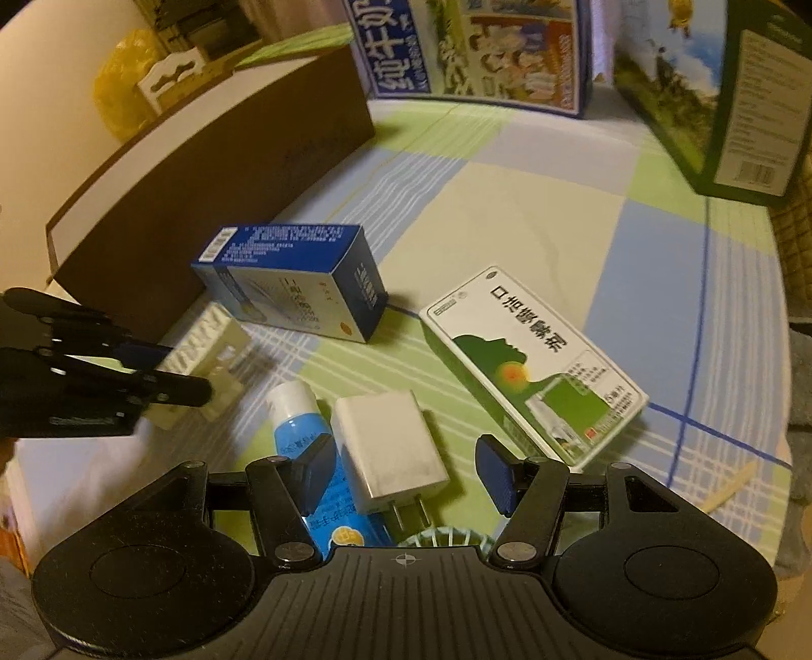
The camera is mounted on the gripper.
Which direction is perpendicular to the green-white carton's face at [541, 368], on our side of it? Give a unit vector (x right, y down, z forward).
(-0.22, -0.55, -0.81)
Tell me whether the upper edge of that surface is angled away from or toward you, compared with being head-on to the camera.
Away from me
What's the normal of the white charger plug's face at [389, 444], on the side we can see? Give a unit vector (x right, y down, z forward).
(0.18, -0.67, -0.72)
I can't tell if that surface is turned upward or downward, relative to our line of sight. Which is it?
Upward
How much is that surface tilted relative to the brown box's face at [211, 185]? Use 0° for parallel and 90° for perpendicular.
78 degrees
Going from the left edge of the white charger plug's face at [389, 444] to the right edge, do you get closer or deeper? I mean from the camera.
Deeper
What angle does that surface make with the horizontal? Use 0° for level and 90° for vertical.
24 degrees
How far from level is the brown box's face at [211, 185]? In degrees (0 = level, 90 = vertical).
90 degrees
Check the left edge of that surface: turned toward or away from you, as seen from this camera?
Toward me
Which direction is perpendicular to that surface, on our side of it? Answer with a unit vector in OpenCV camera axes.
(0.79, 0.40, -0.47)
